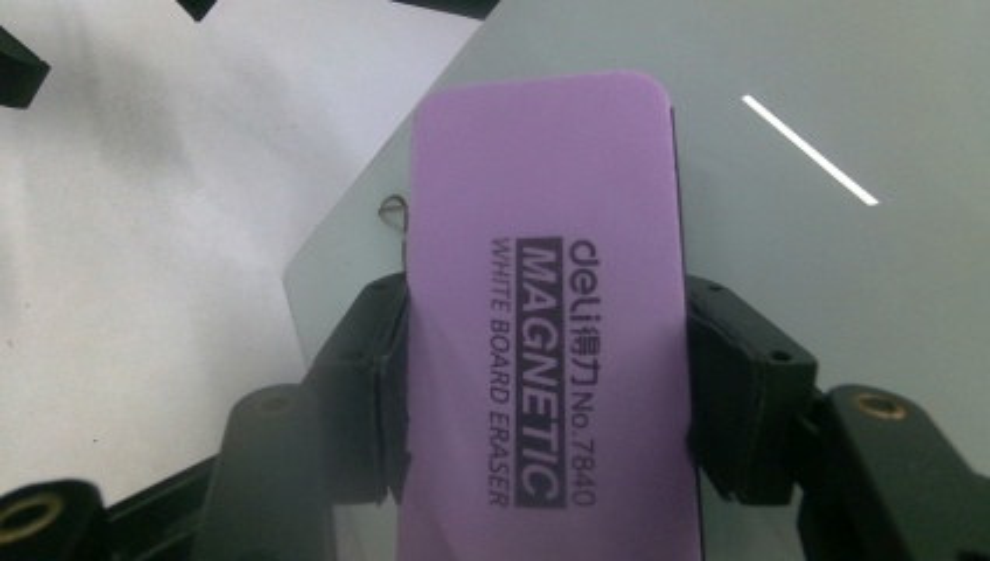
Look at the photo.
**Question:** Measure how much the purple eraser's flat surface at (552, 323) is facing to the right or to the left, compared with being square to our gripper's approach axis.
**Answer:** to the left by 11 deg

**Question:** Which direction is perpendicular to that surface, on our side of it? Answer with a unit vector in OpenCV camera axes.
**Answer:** [-0.17, -0.18, -0.97]

